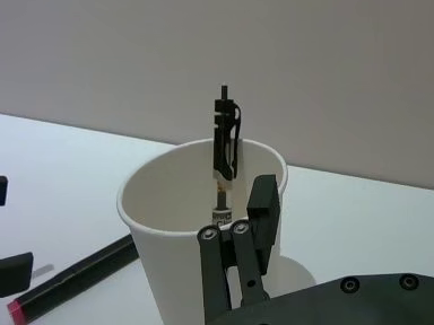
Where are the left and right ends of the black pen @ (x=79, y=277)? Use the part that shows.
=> (x=10, y=316) and (x=135, y=246)
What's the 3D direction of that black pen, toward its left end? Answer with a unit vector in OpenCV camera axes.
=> (-0.80, 0.37, -0.47)
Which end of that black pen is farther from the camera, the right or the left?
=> the right end
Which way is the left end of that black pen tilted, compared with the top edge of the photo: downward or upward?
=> downward
